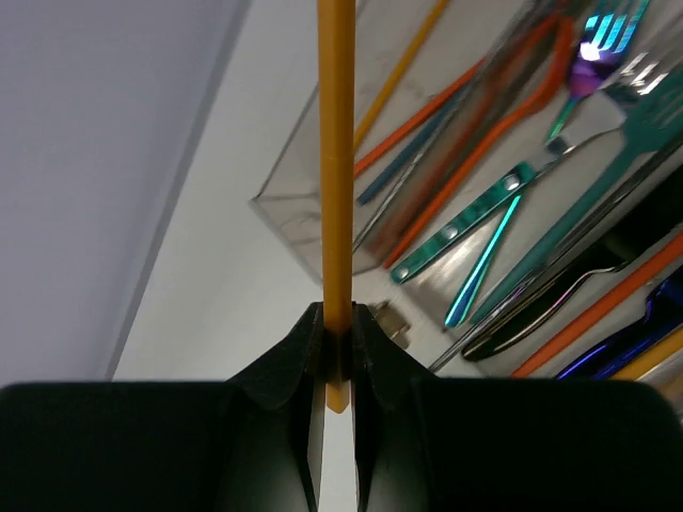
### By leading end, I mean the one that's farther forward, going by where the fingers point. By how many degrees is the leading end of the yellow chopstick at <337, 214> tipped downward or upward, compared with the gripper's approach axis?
73 degrees up

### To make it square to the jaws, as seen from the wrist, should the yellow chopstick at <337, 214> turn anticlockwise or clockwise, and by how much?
turn it 1 degree anticlockwise

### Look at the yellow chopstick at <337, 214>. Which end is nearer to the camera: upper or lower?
upper

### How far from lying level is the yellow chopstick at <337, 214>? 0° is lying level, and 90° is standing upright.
17 degrees

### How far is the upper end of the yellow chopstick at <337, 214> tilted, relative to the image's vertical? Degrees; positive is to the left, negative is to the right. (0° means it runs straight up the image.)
0

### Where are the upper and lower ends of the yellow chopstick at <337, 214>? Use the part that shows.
<337, 0> and <338, 412>

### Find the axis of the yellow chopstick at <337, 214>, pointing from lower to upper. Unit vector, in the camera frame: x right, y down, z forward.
x=0.00, y=-0.85, z=-0.53

